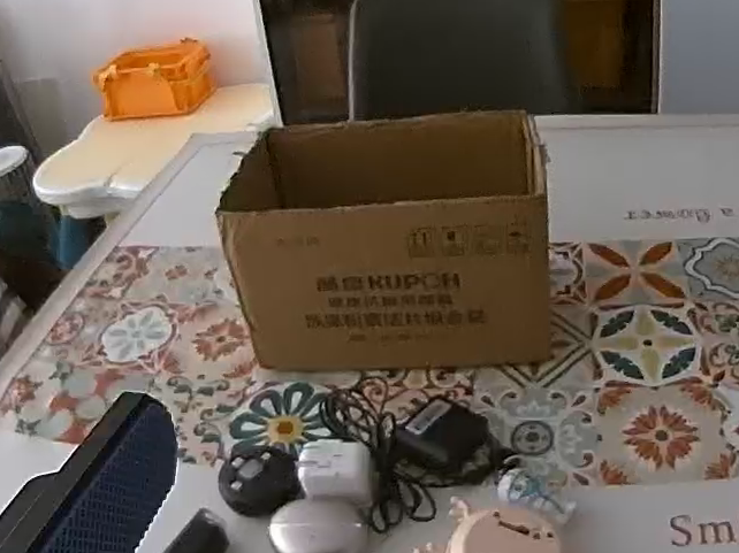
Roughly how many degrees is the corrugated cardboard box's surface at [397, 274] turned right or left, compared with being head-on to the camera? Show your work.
Normal (right, down, forward): x=-0.15, y=0.60, z=-0.79
Result: 8 deg left.
